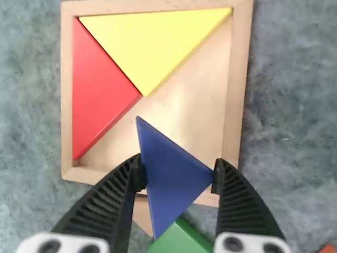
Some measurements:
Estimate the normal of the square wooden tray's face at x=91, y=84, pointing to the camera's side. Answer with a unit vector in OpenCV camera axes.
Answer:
[-0.28, 0.18, -0.94]
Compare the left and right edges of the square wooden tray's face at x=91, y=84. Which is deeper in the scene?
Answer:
the left edge
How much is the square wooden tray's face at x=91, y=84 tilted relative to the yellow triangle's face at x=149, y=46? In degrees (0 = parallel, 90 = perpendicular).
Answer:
5°
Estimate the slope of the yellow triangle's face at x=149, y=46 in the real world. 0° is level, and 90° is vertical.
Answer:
2°
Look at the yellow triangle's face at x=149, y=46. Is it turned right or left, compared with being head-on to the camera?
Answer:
left
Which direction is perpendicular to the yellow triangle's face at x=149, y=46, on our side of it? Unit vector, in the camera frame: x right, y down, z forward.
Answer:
[-0.33, 0.10, -0.94]
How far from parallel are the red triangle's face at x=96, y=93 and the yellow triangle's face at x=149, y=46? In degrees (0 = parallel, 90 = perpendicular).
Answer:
2°
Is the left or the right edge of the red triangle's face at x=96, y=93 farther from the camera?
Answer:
the left edge
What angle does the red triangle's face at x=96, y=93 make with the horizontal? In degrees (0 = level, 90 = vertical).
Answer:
0°
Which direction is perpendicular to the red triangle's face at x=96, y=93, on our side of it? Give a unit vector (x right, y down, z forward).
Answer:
[-0.34, 0.13, -0.93]
